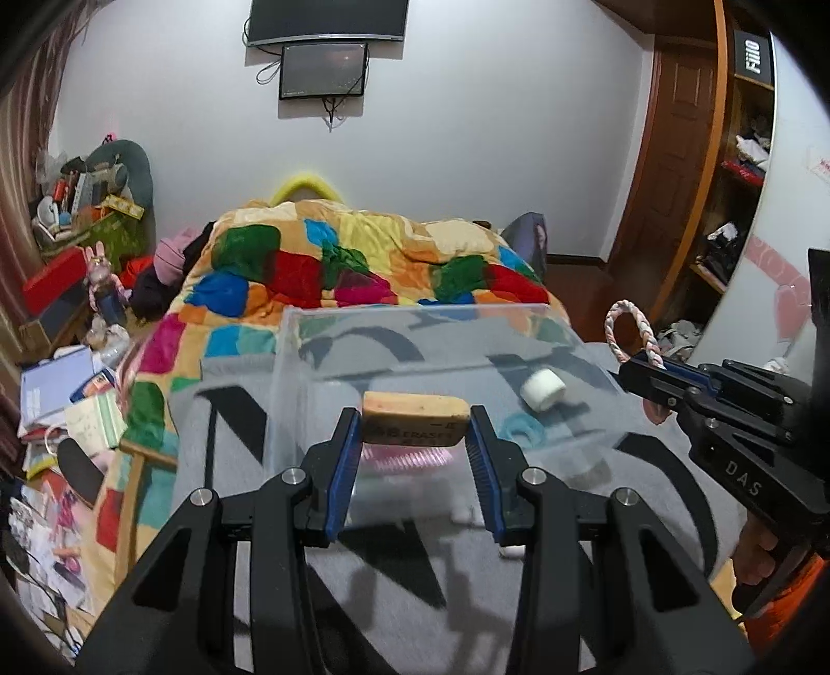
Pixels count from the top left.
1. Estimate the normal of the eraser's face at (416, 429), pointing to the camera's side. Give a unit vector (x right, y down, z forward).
(0.01, 0.62, -0.79)
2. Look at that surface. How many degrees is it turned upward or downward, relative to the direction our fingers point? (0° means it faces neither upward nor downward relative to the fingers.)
22 degrees down
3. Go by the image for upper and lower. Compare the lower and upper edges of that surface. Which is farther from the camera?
Lower
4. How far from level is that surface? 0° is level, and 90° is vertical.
88 degrees
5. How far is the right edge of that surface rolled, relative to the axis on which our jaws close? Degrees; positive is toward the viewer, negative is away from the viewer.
0
